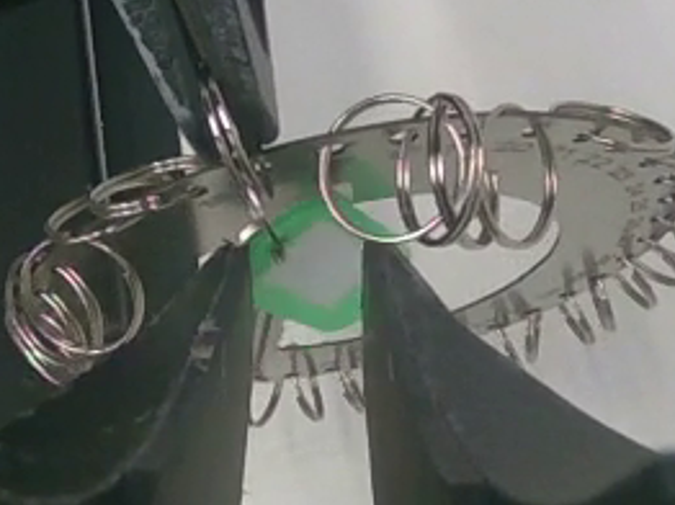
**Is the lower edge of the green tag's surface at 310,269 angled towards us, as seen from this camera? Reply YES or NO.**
NO

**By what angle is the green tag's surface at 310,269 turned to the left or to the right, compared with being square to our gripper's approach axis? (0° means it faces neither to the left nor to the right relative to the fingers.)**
right by 3°

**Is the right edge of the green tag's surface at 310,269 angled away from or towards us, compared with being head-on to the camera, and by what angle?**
away by 4°

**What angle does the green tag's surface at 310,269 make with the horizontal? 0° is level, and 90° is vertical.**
69°

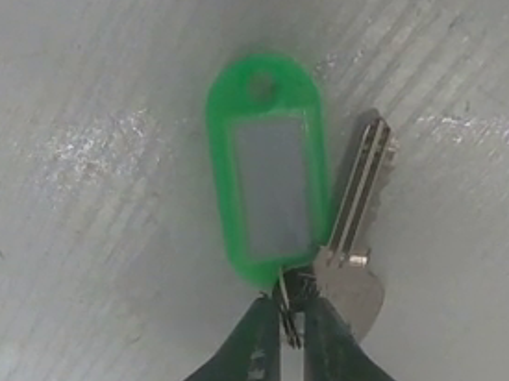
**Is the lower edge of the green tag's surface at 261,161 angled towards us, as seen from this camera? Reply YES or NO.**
NO

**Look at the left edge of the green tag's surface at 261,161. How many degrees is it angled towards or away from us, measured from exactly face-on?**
towards by 2°

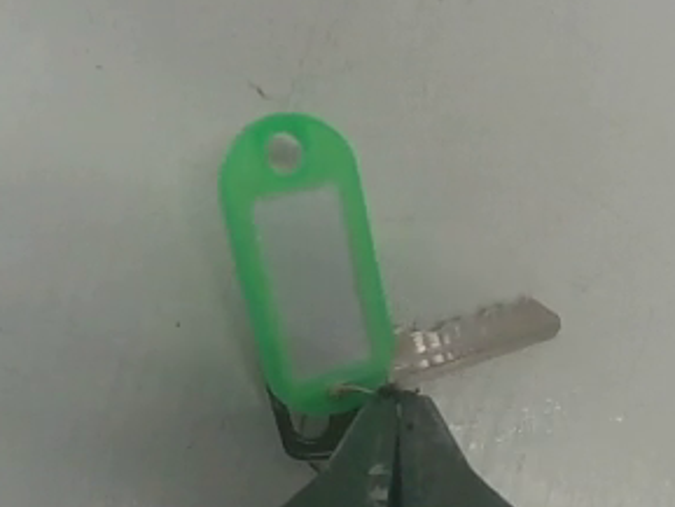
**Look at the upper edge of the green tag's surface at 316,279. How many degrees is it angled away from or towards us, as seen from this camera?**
away by 10°

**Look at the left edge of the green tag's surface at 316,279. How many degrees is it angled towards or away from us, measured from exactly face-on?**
towards by 6°

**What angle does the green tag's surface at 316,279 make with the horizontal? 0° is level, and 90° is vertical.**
2°

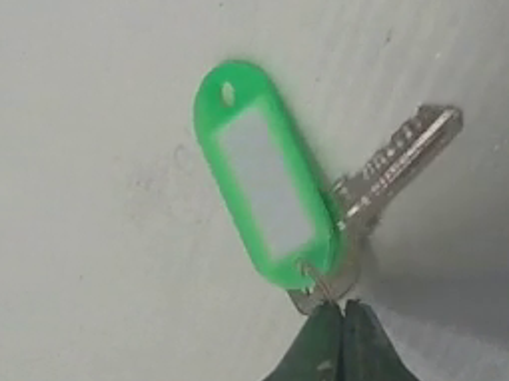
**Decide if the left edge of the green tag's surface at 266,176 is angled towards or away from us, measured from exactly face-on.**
away

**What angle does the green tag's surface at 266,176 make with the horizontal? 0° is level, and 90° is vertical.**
5°

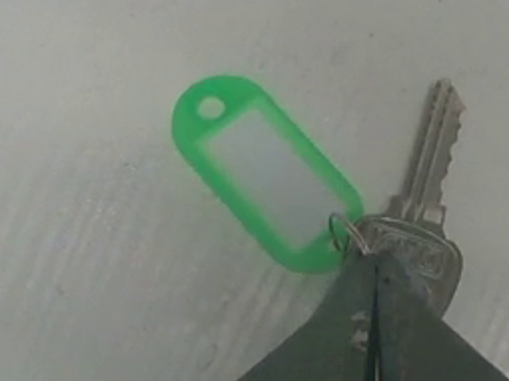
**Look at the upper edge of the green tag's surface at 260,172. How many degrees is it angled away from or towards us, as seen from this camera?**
away by 14°

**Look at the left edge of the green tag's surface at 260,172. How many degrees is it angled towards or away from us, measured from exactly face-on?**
away by 7°

